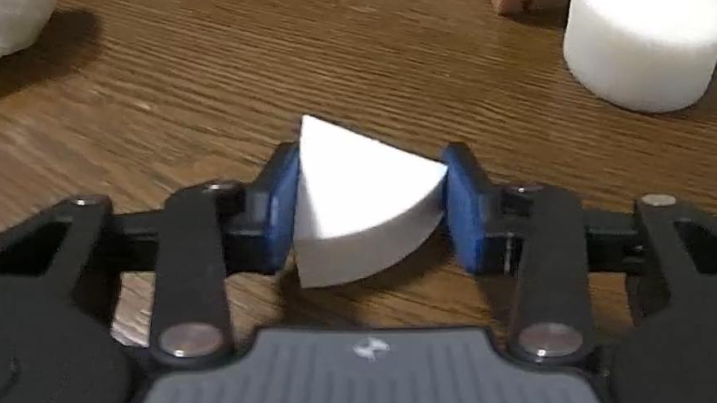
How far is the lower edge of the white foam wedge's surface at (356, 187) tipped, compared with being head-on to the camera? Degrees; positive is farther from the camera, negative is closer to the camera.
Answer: -30
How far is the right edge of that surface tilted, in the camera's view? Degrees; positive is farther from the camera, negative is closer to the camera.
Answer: 7
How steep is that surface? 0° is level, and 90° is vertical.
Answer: 13°
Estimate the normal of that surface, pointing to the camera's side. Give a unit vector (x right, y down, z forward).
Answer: x=0.11, y=-0.48, z=-0.87
